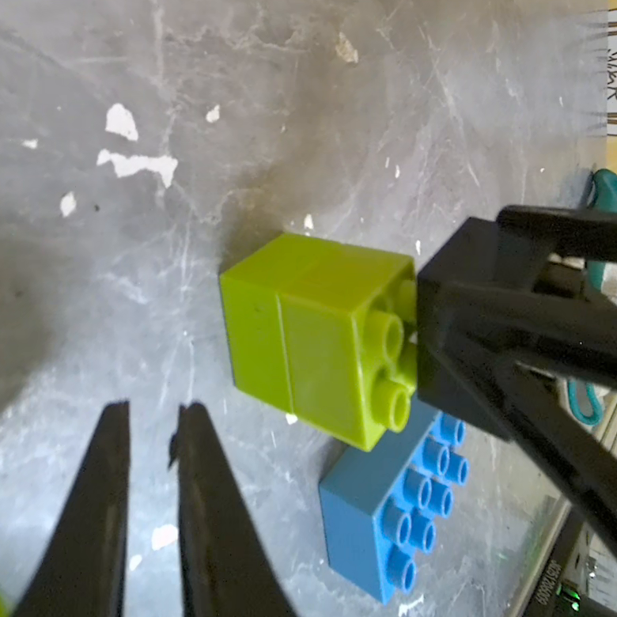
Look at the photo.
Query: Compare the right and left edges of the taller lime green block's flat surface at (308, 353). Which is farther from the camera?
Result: Left.
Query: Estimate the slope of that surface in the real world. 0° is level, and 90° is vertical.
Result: 90°.
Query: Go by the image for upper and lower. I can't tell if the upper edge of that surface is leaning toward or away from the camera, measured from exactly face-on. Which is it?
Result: Toward.
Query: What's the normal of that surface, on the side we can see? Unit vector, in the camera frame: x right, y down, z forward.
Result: x=-0.53, y=0.46, z=-0.71
